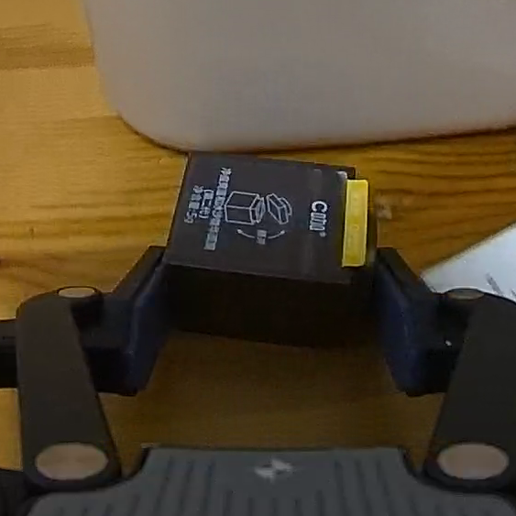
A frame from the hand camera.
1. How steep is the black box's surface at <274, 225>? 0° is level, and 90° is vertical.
3°
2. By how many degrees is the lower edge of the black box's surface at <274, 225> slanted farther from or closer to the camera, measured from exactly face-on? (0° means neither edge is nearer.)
32° closer to the camera
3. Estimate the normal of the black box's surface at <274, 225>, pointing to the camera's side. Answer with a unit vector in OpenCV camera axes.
(0.01, -0.49, -0.87)
